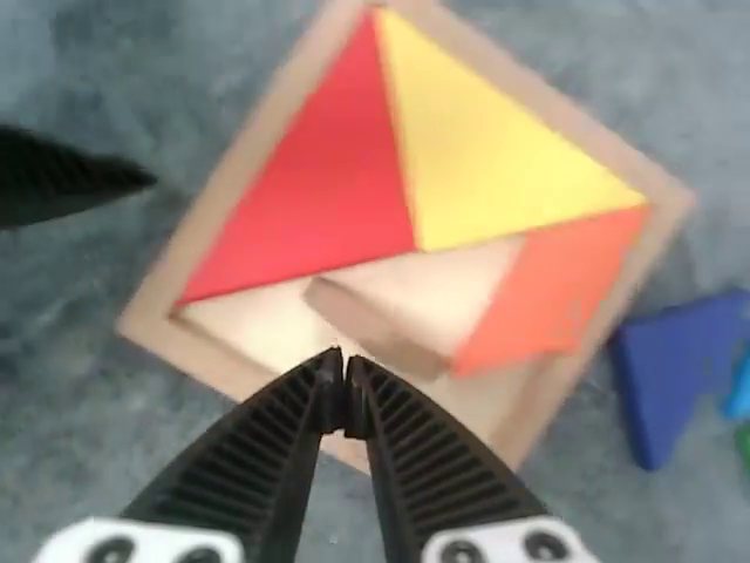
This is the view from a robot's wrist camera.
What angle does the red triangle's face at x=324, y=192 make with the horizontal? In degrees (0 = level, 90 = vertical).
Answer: 2°
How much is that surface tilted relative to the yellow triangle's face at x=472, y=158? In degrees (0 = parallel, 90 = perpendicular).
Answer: 1°
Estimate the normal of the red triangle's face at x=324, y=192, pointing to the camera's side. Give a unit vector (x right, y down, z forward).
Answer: (0.08, 0.06, -0.99)
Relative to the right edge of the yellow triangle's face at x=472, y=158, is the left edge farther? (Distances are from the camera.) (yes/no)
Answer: no
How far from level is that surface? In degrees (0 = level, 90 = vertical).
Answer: 1°
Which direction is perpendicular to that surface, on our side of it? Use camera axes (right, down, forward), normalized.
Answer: (0.10, 0.06, -0.99)
